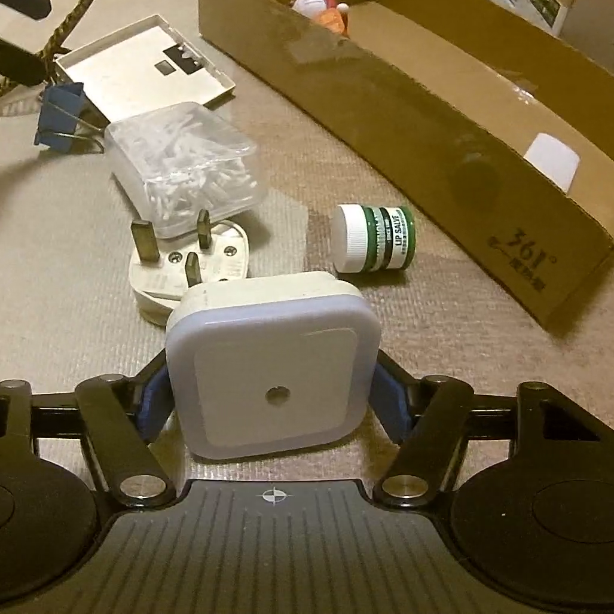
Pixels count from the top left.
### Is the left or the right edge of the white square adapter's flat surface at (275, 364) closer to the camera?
The left edge.

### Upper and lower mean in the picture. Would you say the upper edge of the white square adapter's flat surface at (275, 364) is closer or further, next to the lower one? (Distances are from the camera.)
Closer.

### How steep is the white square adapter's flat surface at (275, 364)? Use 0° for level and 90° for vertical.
65 deg.

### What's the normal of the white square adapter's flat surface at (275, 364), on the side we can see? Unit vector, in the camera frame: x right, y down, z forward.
x=0.23, y=0.57, z=-0.79

